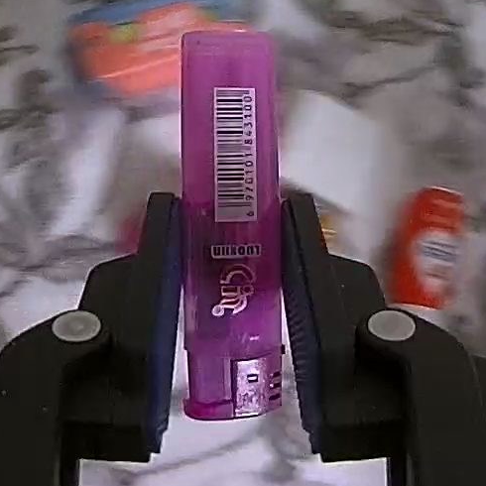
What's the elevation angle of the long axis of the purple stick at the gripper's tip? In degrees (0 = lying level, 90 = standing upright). 14 degrees
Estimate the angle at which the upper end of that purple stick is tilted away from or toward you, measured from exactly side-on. toward me by 5 degrees
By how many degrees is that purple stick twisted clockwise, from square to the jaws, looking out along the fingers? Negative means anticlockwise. -2
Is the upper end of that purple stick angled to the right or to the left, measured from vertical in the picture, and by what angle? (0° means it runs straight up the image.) to the left by 2 degrees
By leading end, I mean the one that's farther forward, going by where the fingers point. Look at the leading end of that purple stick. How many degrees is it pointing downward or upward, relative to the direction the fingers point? upward by 63 degrees
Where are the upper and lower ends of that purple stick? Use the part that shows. (221, 31) and (235, 418)
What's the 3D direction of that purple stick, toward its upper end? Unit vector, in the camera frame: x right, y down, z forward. (-0.04, -0.99, -0.11)
